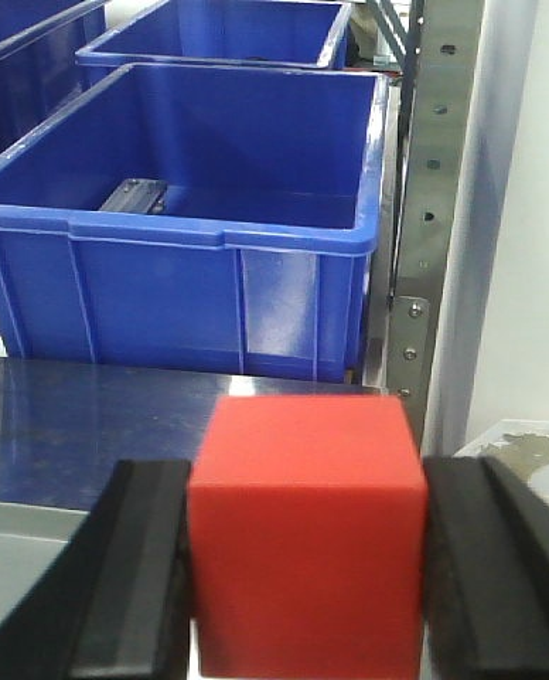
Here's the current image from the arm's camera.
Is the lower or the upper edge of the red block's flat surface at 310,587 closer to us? The upper edge.
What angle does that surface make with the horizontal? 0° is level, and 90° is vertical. 83°.
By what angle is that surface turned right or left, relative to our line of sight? Right by 4°.
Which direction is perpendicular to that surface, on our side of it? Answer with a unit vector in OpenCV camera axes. [0.01, 0.37, -0.93]
